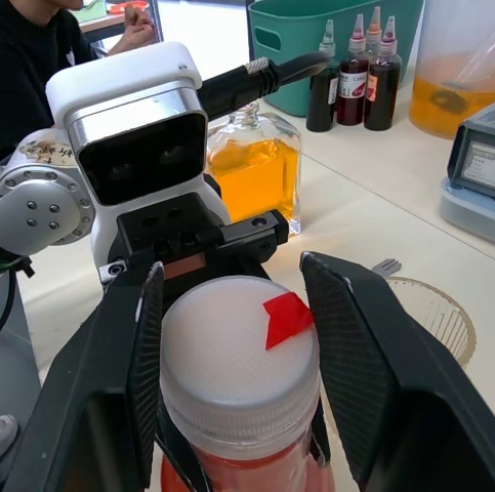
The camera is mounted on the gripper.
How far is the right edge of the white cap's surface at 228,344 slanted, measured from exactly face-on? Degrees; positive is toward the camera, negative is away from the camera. 3
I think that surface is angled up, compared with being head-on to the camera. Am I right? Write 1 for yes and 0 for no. 1
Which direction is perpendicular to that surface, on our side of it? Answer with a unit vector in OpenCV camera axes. x=-0.02, y=-0.65, z=-0.76
